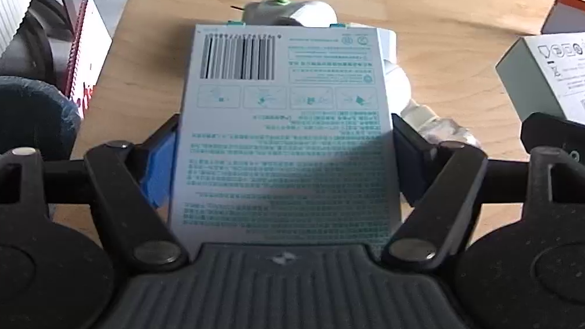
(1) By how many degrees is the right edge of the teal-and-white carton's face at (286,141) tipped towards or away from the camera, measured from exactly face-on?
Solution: away by 2 degrees
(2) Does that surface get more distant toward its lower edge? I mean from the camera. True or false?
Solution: false
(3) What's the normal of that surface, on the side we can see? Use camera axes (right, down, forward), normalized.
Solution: x=0.05, y=-0.33, z=-0.94
